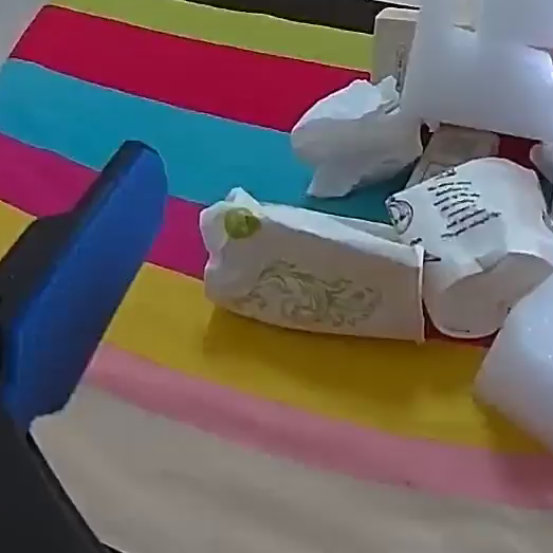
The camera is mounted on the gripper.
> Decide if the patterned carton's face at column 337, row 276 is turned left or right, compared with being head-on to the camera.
left
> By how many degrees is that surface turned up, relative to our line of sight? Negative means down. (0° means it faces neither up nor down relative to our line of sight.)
-40
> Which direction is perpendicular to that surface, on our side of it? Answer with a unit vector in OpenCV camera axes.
[-0.43, 0.59, -0.69]
